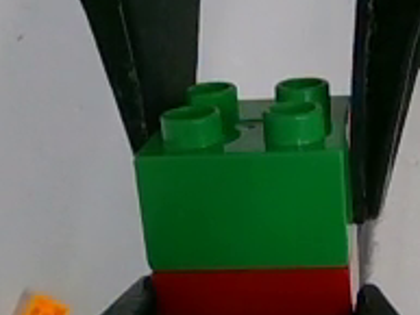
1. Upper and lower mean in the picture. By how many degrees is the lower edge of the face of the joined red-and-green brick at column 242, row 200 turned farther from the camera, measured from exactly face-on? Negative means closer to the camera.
20
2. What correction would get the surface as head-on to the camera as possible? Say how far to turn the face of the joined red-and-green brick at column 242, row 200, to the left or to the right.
turn it 9° to the right
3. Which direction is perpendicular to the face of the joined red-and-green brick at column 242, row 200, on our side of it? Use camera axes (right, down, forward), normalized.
[-0.18, 0.29, -0.94]
